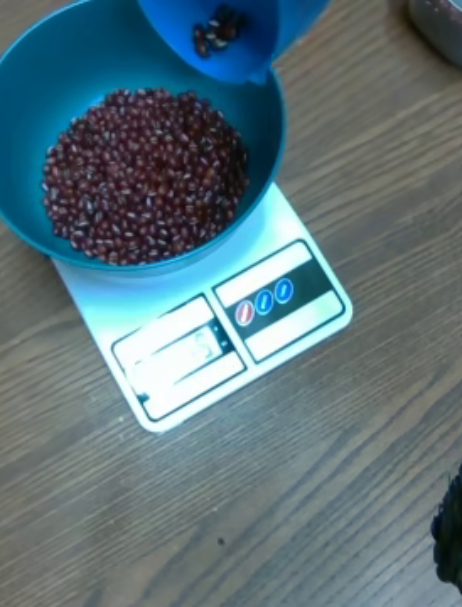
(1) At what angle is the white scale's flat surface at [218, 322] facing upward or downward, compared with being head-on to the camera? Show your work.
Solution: Normal (right, down, forward): [0.06, -0.18, -0.98]
Result: upward by 9 degrees
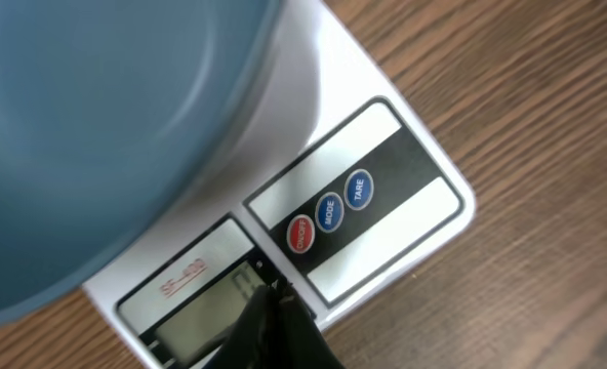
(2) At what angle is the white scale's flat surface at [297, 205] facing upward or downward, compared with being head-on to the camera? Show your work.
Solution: Normal (right, down, forward): [-0.01, 0.08, -1.00]
Result: downward by 8 degrees
